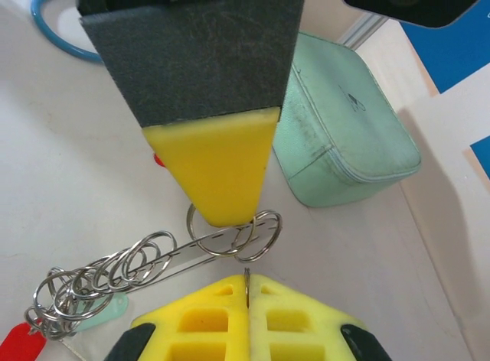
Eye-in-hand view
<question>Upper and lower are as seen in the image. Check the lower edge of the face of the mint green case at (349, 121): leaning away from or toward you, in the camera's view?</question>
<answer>Toward.</answer>
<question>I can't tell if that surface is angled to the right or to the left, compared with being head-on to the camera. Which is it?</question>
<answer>Right.</answer>
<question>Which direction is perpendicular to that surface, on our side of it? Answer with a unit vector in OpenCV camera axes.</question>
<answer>x=0.53, y=-0.45, z=-0.72</answer>
